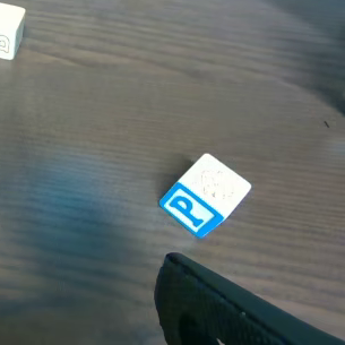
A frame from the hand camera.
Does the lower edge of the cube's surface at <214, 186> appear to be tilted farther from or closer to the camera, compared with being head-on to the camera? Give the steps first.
Normal (right, down, forward): x=0.38, y=-0.49, z=-0.78
Result: closer
